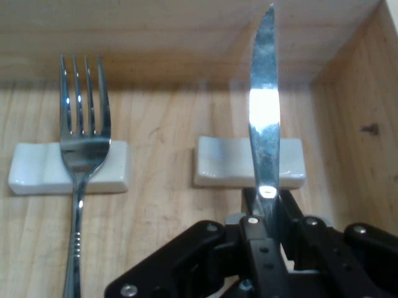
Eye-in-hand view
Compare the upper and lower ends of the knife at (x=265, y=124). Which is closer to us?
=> lower
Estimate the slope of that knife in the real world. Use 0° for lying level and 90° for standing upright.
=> 10°
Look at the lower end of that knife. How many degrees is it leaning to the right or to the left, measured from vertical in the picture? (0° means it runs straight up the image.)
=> right by 1°
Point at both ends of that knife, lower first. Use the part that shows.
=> (x=267, y=238) and (x=263, y=5)
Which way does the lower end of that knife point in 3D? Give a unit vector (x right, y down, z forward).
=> x=-0.04, y=0.95, z=-0.31
